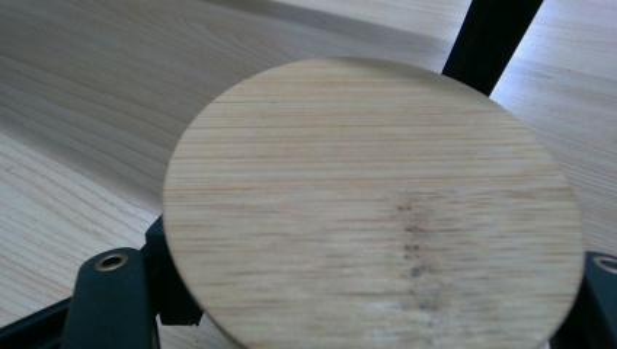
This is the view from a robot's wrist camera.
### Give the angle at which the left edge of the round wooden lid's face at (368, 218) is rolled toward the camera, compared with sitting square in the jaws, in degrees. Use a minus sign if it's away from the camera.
2

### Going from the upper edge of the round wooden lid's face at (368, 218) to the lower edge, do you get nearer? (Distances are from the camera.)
Yes

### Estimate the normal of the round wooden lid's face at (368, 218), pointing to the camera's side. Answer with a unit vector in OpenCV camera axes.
[0.04, -0.58, -0.81]

